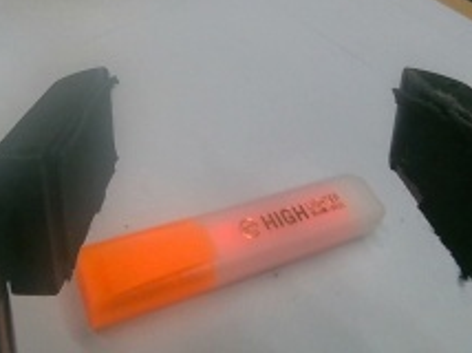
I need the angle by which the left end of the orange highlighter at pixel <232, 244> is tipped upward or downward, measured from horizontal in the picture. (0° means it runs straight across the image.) 19° down.
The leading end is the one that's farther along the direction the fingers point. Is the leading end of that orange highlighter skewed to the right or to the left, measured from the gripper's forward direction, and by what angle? 60° right.
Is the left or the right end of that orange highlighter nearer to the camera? Left.
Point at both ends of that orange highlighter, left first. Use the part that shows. <80, 295> and <377, 194>
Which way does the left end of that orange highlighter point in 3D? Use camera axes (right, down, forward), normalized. (-0.84, 0.22, -0.50)
